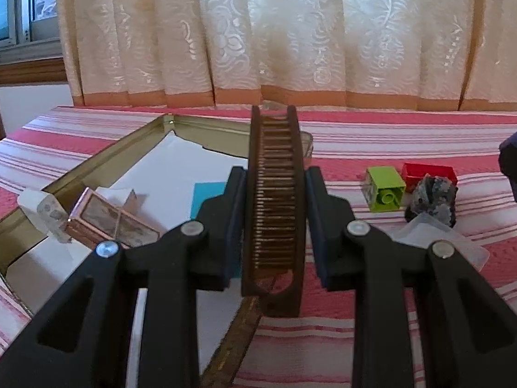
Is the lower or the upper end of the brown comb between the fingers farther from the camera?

upper

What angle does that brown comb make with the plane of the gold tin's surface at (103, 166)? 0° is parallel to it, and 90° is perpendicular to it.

13°

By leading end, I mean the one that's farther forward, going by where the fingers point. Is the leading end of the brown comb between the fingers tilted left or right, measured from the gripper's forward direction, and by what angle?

right by 1°

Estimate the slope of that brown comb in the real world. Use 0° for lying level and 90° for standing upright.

27°

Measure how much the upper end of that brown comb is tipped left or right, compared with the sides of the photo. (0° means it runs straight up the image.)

right by 1°

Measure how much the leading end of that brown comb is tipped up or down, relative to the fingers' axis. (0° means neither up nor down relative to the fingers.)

up by 32°

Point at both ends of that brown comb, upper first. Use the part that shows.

(277, 106) and (273, 318)

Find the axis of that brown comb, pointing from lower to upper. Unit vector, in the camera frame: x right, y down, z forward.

[0.05, -0.91, 0.42]

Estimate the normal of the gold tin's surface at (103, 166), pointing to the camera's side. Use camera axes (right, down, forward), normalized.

[0.95, 0.16, -0.28]

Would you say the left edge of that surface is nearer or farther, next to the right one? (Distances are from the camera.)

nearer

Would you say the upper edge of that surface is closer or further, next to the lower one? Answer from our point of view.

closer

